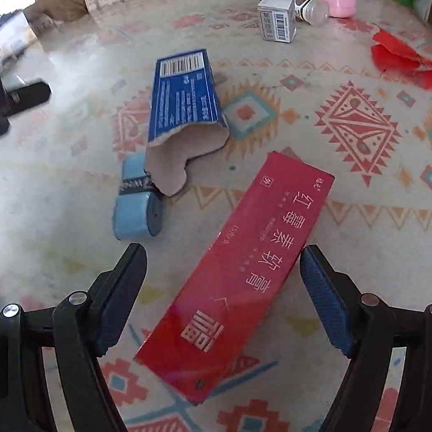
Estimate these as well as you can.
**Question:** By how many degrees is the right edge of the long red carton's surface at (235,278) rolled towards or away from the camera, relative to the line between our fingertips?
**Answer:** 7° towards

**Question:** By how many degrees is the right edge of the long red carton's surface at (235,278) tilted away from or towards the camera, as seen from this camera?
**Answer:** 4° towards

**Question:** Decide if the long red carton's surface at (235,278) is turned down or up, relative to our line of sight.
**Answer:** Up

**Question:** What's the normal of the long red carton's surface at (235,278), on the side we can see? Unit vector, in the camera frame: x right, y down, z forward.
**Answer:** (-0.13, -0.39, -0.91)

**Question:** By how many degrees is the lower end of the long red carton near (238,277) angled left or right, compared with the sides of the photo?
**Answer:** 31° left

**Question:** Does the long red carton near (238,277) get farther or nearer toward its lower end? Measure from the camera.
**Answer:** Nearer

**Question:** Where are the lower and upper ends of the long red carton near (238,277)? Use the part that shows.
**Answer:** (165,386) and (302,159)

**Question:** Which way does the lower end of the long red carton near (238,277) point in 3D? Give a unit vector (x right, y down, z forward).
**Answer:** (-0.52, 0.81, -0.27)

